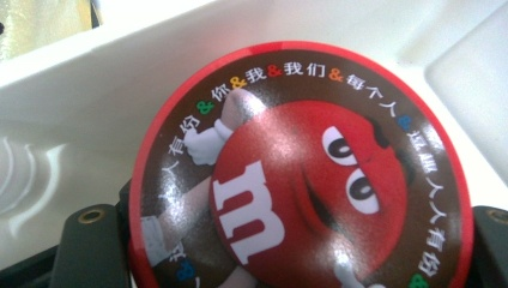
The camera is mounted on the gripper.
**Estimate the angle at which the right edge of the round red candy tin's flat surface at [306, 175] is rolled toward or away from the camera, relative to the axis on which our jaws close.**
0°.

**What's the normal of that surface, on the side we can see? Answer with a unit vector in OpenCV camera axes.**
(0.01, -0.21, -0.98)

